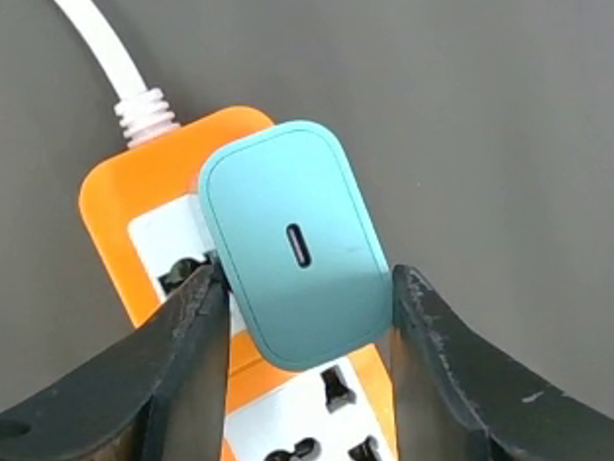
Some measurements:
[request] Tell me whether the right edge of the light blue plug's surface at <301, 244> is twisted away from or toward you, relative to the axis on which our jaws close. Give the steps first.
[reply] Normal (right, down, forward): x=0.15, y=-0.01, z=-0.99
Line between the fingertips: x=1.00, y=0.00, z=-0.02
Result: Away
